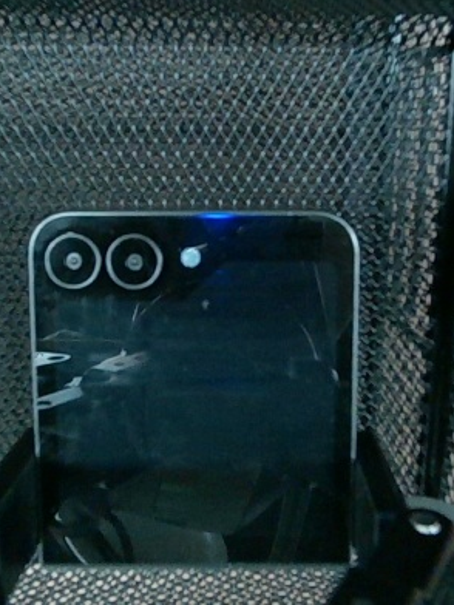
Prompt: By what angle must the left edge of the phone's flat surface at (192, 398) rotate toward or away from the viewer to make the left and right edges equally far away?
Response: Turn it 4° toward the viewer

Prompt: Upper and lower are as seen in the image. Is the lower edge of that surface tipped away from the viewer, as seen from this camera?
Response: Yes

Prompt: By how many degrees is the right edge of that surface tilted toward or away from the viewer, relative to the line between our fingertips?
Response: 1° away

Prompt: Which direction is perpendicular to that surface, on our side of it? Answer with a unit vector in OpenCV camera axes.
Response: [-0.01, 0.19, -0.98]

